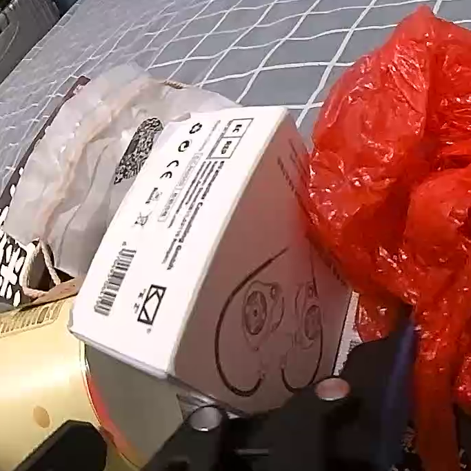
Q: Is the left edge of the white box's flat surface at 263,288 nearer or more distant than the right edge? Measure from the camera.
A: nearer
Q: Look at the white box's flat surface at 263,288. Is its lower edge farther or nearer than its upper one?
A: farther
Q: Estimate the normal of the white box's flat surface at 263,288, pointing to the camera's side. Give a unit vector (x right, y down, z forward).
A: (0.72, 0.09, -0.69)
